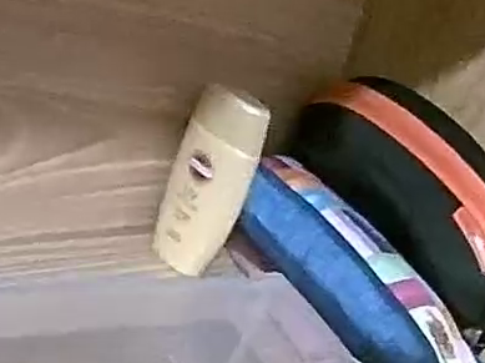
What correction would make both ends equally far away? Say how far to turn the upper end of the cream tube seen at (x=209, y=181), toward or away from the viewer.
turn it 20° away from the viewer
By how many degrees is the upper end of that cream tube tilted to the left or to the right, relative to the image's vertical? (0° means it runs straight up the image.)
20° right
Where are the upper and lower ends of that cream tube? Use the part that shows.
(x=239, y=90) and (x=174, y=272)
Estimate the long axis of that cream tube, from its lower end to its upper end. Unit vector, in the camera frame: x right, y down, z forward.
[0.38, -0.87, -0.33]
